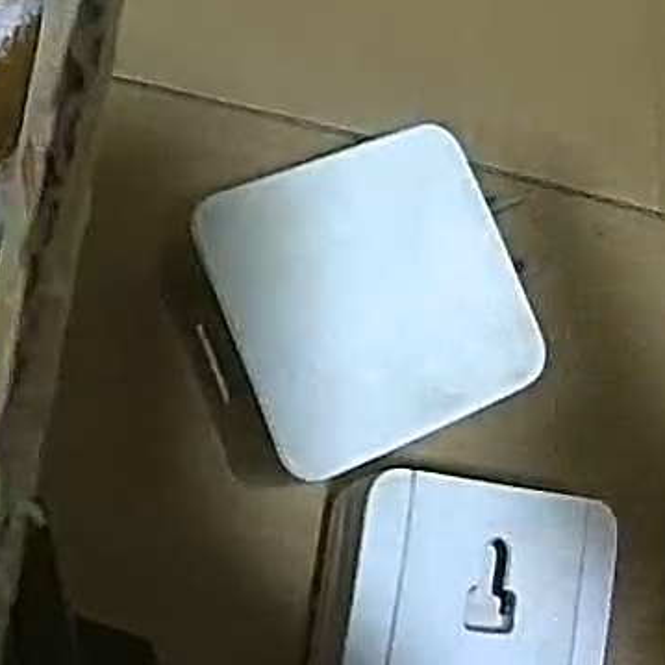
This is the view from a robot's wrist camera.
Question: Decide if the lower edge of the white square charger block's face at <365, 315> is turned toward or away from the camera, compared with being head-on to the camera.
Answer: toward the camera

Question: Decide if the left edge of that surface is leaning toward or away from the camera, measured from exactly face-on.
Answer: toward the camera

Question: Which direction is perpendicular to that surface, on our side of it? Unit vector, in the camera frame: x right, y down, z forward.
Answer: [0.34, -0.22, -0.91]

